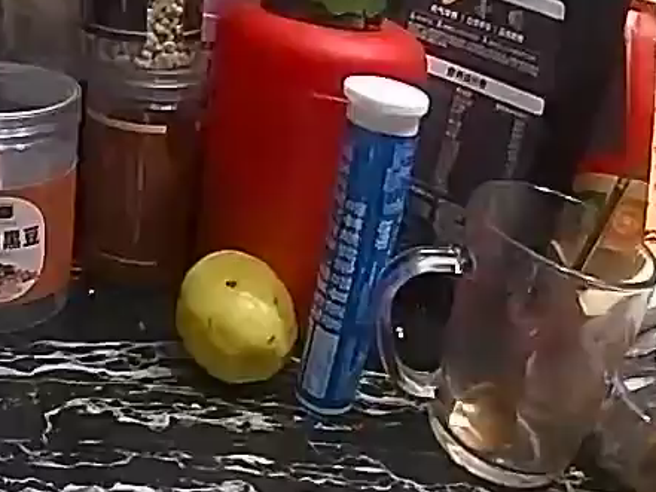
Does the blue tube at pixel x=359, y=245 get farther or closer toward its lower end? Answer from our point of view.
Farther.

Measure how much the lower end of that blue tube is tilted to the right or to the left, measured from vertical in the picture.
12 degrees left.

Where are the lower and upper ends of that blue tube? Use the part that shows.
x=318, y=413 and x=391, y=77

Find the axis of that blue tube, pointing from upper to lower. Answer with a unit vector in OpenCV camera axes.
(-0.21, 0.89, 0.41)

